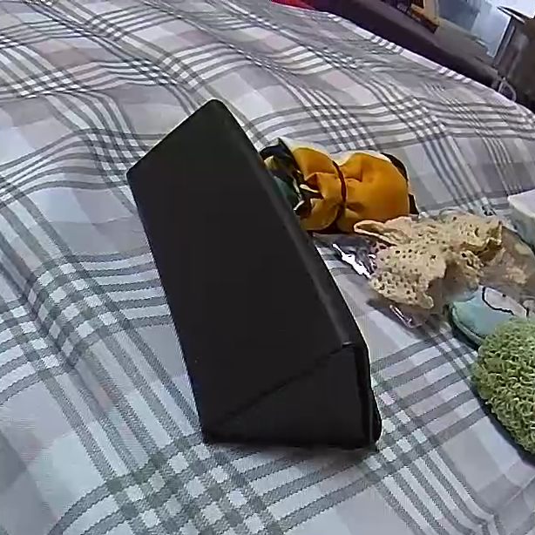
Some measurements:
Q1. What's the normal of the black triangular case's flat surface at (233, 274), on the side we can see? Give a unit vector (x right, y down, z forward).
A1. [-0.57, -0.48, -0.67]

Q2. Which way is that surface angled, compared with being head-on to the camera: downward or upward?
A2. up

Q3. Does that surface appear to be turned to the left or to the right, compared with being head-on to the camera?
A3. left

